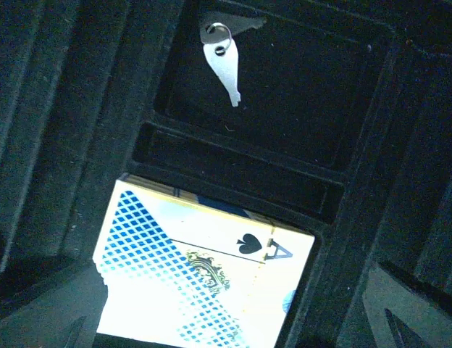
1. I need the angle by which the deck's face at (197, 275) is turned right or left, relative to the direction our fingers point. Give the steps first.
Normal (right, down, forward): (0.04, 0.10, -0.99)
Fingers: (0.03, -0.44, 0.90)
Result: 4 deg right
